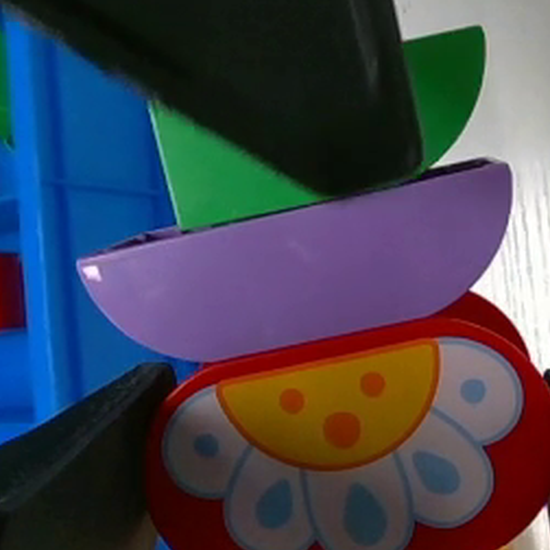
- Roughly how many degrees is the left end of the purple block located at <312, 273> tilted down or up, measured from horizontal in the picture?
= Down by 13 deg.
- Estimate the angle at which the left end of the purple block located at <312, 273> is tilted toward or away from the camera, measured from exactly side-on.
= Away by 9 deg.
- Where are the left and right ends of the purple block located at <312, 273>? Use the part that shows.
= <94, 326> and <522, 223>
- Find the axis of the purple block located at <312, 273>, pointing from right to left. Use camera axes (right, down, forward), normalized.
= (-0.96, 0.23, 0.18)
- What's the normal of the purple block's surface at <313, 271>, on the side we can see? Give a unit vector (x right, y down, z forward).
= (-0.13, 0.21, -0.97)
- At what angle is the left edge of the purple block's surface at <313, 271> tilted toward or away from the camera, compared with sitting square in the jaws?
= 0 deg.
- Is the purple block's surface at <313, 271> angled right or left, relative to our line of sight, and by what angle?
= Left by 5 deg.
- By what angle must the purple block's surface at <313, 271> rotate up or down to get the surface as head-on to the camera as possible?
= Turn it up by 12 deg.
